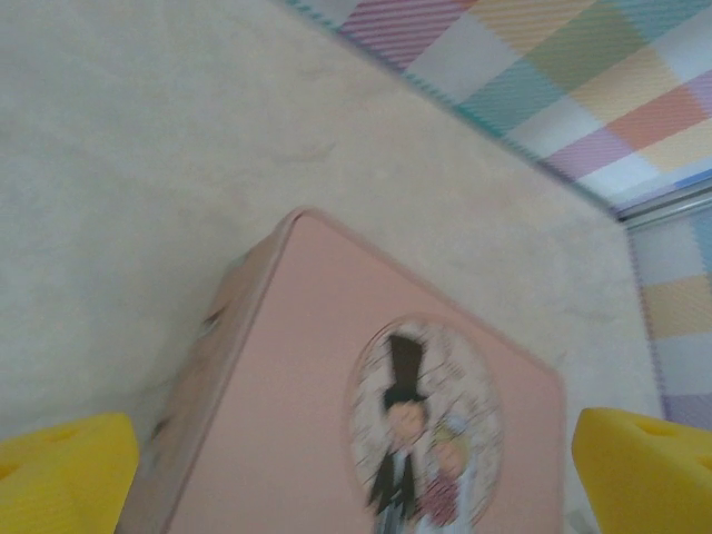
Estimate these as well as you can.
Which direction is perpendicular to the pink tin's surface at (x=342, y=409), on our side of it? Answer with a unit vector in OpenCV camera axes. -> (0.59, -0.28, -0.76)
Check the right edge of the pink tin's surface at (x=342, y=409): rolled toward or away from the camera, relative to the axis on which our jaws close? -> Away.
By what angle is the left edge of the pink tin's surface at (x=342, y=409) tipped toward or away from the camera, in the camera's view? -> 34 deg toward.
